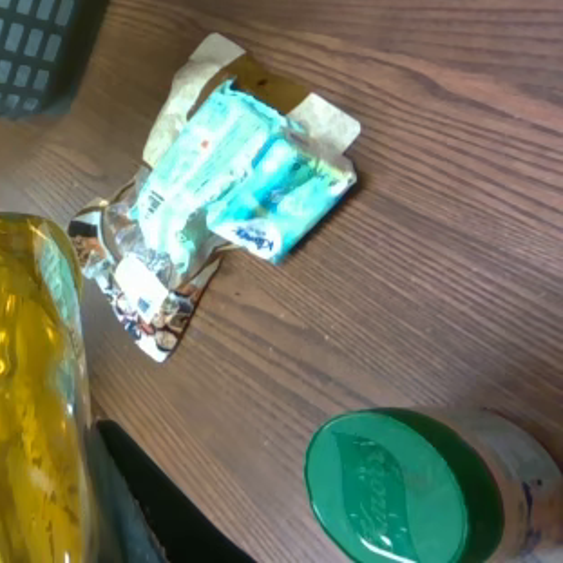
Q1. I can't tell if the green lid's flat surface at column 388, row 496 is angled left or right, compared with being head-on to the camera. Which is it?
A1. left

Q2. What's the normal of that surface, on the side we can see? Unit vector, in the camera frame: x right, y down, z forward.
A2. x=-0.59, y=-0.10, z=-0.80

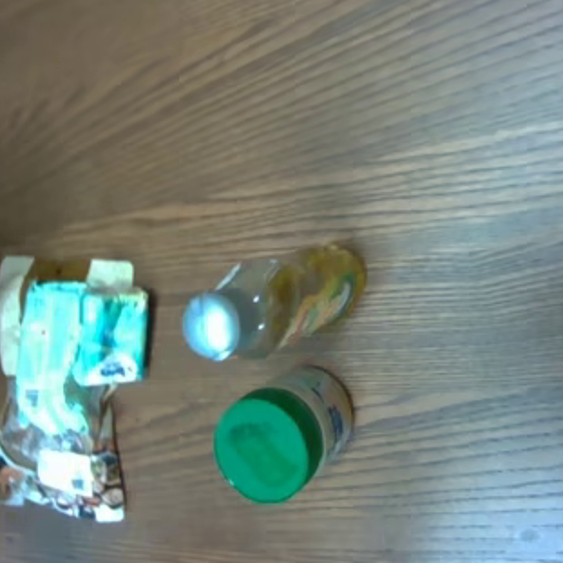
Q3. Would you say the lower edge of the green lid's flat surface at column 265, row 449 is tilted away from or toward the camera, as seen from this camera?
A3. away from the camera

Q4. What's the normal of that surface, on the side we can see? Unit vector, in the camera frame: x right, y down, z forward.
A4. x=-0.43, y=0.10, z=-0.90

